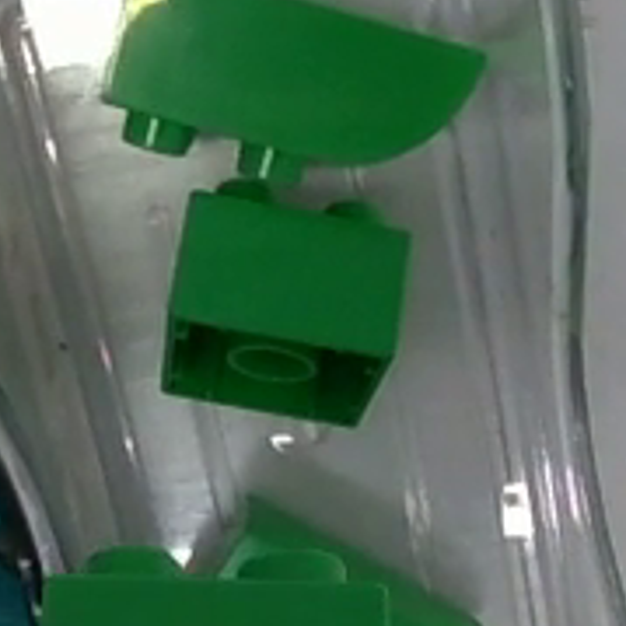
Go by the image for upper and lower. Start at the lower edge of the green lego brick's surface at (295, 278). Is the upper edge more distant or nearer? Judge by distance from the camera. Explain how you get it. Normal (right, down, forward): x=0.07, y=-0.25, z=-0.97
Result: More distant
